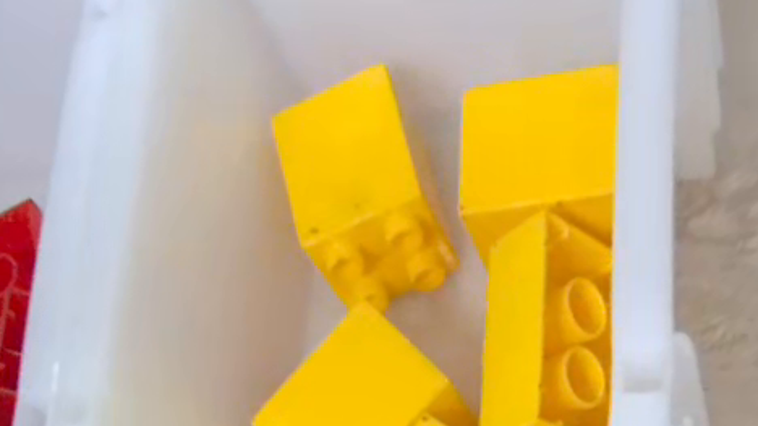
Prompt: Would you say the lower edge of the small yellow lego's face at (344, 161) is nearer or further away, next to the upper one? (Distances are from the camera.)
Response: Nearer

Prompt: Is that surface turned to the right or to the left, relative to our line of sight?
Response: Left

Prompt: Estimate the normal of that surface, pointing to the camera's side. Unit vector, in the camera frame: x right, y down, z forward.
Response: [-0.36, -0.52, -0.77]

